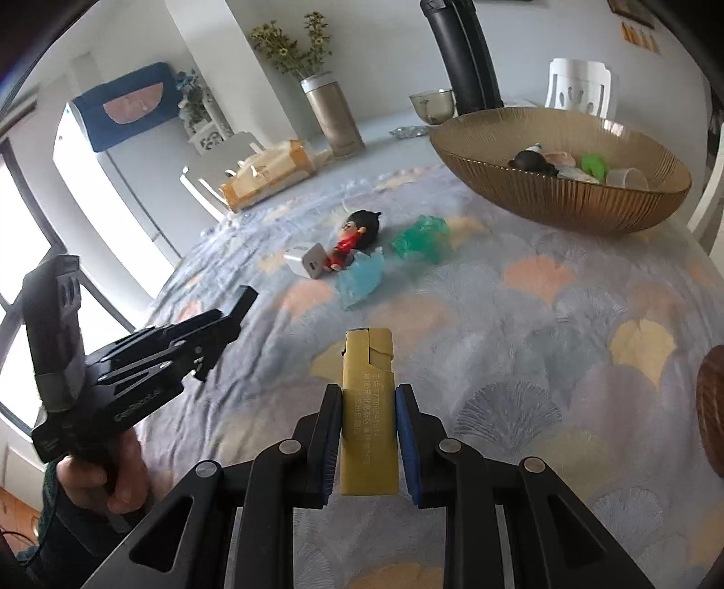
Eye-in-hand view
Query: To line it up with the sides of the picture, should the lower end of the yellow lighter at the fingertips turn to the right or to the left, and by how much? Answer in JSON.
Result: {"turn": "none", "degrees": 0}
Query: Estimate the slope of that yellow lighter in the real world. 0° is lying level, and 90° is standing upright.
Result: 3°
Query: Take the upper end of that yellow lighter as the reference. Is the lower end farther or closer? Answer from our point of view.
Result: closer
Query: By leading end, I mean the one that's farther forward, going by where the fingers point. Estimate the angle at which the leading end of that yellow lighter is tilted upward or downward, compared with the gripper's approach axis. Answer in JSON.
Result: {"direction": "up", "degrees": 38}
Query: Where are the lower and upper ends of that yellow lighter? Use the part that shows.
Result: (368, 495) and (369, 328)
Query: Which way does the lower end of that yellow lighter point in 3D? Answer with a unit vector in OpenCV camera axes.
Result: (-0.02, 0.73, -0.68)
